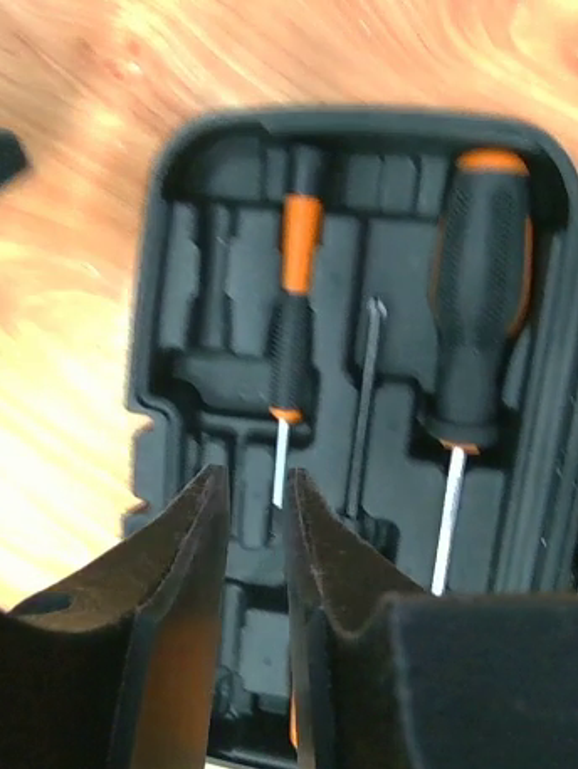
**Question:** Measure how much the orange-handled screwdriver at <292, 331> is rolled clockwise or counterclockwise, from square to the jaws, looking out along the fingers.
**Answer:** 5° clockwise

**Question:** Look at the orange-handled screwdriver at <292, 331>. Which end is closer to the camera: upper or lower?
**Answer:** The upper end

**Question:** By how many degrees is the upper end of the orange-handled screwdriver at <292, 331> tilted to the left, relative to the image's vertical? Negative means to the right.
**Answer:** -5

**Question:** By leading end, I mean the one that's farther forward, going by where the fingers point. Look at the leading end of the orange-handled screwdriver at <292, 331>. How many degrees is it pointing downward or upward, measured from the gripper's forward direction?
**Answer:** 55° upward

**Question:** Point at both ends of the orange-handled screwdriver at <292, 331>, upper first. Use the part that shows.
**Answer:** <307, 146> and <278, 507>

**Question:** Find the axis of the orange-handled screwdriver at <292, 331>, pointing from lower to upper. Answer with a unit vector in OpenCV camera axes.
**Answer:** x=0.08, y=-0.97, z=-0.23

